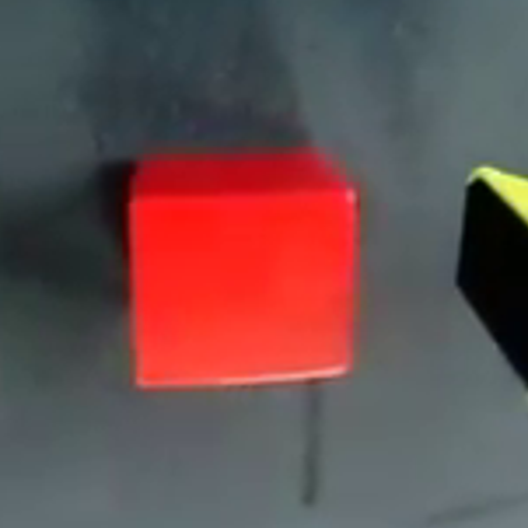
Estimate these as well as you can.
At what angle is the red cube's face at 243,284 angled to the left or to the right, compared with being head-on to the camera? 8° right
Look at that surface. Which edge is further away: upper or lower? Lower
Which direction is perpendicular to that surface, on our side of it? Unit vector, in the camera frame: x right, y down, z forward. (0.16, 0.31, -0.94)
